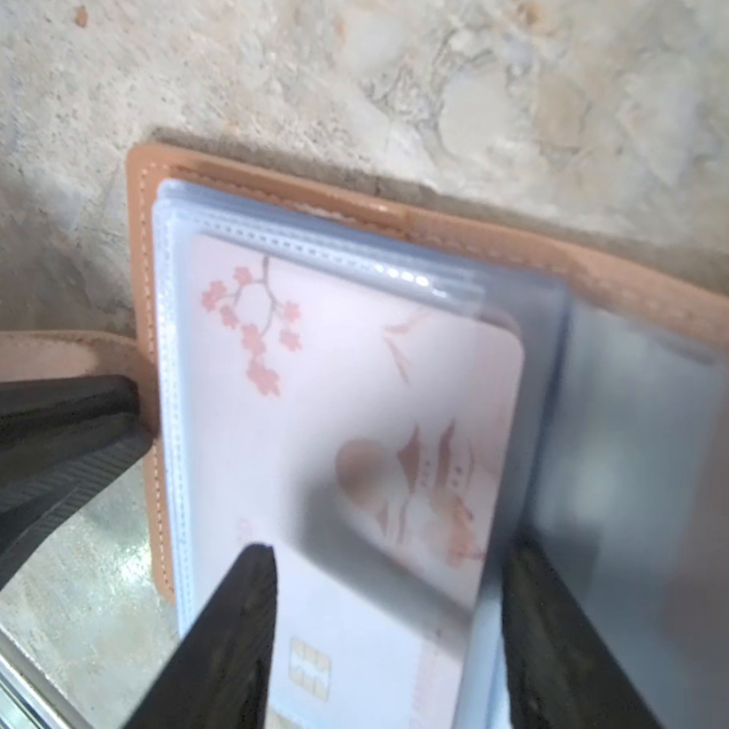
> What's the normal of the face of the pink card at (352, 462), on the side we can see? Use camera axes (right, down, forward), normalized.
x=-0.50, y=0.42, z=-0.76
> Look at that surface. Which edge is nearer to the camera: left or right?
Right.
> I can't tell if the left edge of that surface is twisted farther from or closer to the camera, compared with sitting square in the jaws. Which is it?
Farther.
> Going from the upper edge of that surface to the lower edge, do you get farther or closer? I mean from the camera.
Farther.
